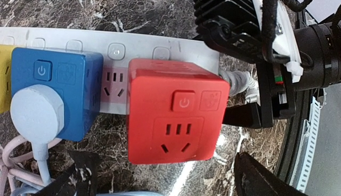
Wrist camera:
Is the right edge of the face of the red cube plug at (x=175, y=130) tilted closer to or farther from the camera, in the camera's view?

farther

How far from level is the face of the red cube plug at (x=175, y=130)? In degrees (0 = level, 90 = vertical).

32°

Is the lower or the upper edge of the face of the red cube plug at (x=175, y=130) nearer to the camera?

upper

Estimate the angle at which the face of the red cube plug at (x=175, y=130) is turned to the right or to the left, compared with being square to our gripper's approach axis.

10° right

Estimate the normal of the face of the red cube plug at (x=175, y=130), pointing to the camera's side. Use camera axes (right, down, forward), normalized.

[0.19, 0.34, -0.92]

